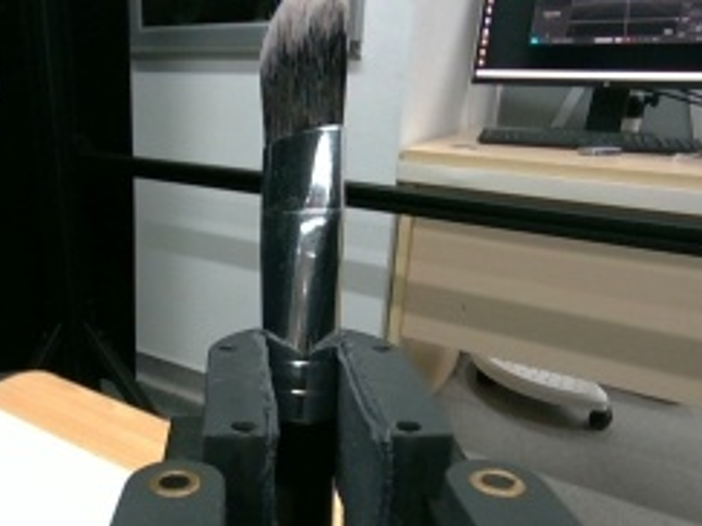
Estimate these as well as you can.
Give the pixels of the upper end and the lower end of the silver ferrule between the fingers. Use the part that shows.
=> 304,128 and 300,420
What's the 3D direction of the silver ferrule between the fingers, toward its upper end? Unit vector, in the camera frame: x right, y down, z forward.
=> [0.02, -1.00, -0.08]
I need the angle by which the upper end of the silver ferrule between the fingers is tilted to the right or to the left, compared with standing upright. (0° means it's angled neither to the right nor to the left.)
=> 4° left.
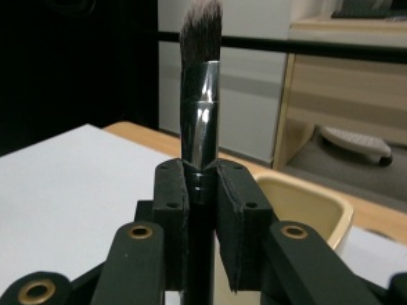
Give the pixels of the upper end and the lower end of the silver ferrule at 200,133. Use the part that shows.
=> 201,61 and 199,201
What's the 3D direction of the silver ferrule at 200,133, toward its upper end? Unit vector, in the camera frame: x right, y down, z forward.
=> [0.02, -1.00, -0.05]
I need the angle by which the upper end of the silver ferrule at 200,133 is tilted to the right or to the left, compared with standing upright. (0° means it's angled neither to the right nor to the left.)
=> 2° left.
